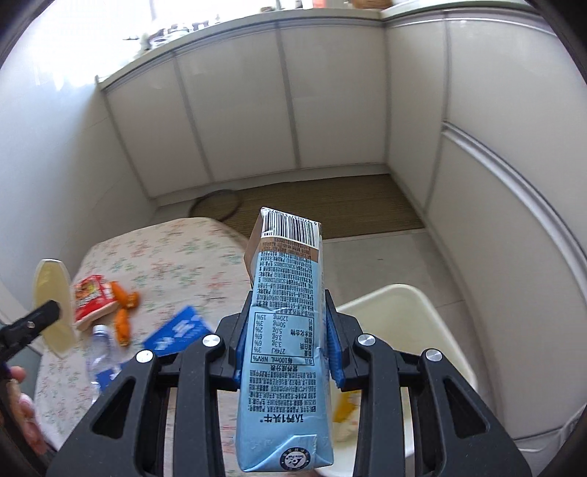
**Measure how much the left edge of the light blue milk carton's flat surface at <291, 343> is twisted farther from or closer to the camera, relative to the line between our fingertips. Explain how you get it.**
Normal (right, down, forward): [0.00, -0.67, -0.74]
Line between the fingertips: [1.00, 0.00, 0.02]
Result: farther by 1 degree

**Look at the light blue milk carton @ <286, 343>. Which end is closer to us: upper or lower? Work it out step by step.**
Ends: upper <289, 208>; lower <282, 473>
Axis, lower to upper (right, down, forward): [0.01, -0.74, 0.67]
Result: lower

